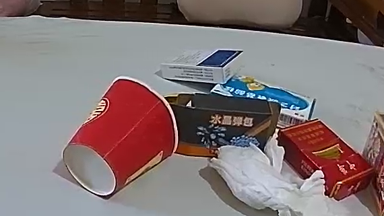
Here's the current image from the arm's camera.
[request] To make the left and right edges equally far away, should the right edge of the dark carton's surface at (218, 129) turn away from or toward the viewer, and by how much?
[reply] Turn it 3 deg toward the viewer.
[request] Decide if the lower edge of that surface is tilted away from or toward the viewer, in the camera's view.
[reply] Away from the viewer.
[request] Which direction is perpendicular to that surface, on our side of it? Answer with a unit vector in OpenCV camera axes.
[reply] x=0.00, y=0.46, z=-0.89
